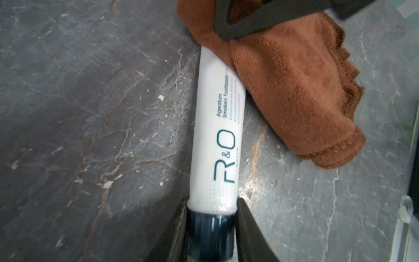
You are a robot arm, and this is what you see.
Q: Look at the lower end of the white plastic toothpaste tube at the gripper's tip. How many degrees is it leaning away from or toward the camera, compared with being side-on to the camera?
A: toward by 24°
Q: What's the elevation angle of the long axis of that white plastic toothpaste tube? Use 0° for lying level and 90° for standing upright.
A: 5°
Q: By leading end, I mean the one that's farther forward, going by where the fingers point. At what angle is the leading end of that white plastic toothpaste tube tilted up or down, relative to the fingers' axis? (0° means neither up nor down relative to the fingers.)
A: up by 40°
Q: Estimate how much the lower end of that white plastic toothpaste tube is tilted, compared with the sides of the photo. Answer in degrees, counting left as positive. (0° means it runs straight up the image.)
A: 2
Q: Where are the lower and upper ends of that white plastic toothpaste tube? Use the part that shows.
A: (212, 261) and (220, 47)
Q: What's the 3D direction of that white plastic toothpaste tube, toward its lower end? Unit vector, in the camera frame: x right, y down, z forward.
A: [-0.06, 0.93, -0.37]
